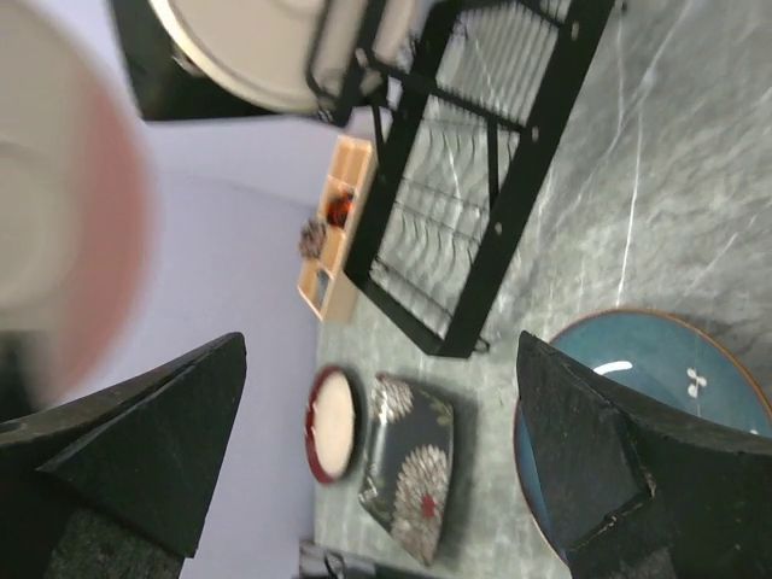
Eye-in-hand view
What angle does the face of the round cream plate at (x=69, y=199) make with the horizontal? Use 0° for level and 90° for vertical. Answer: 49 degrees
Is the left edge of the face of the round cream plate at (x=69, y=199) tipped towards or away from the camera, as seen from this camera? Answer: towards
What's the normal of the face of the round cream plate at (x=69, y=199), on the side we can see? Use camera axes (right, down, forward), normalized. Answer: x=0.94, y=0.09, z=-0.33
